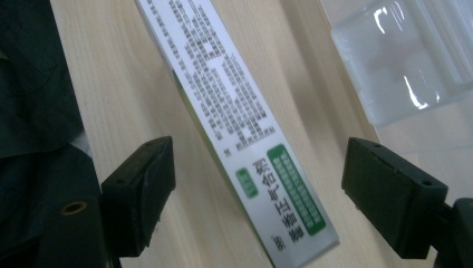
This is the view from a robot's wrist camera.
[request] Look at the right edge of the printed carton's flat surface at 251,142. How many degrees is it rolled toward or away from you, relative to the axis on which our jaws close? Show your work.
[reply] Normal (right, down, forward): (0.13, -0.11, -0.99)
Line between the fingertips: (1.00, 0.01, 0.01)
Result: 7° away from me
